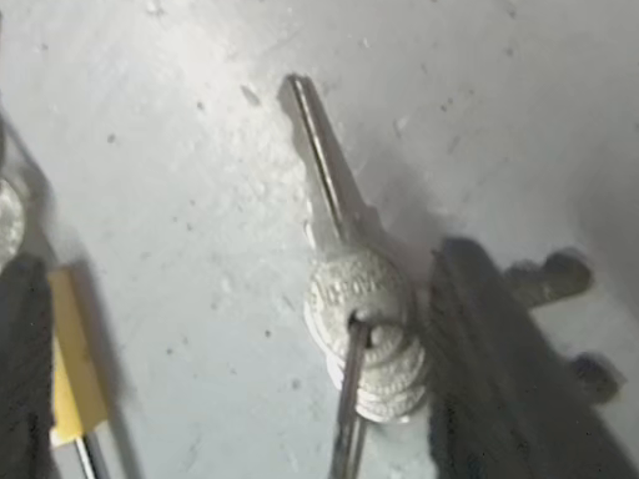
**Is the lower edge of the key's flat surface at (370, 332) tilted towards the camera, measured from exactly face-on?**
No

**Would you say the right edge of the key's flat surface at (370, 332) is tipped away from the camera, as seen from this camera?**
No

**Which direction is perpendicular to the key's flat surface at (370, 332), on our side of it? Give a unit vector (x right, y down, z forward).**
x=-0.48, y=0.29, z=-0.83

